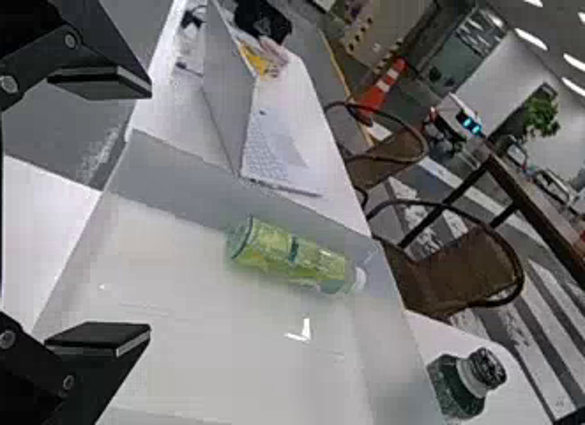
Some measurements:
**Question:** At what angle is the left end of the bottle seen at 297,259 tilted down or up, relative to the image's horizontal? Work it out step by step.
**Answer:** Ends: left 230,233; right 363,285
Result: 21 deg up

